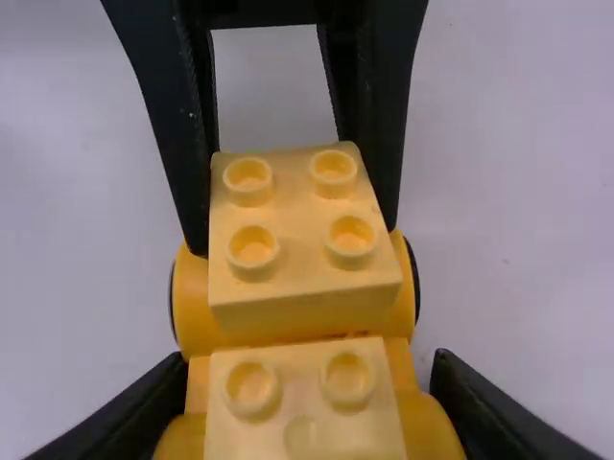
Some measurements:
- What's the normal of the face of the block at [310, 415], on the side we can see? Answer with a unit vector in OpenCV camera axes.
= x=-0.07, y=-0.62, z=-0.78
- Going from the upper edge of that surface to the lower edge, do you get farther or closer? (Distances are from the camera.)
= closer
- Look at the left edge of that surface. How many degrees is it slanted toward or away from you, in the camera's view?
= 4° away from me
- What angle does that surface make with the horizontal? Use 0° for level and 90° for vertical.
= 3°
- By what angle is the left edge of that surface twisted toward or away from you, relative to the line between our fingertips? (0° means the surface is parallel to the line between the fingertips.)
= 3° away from me
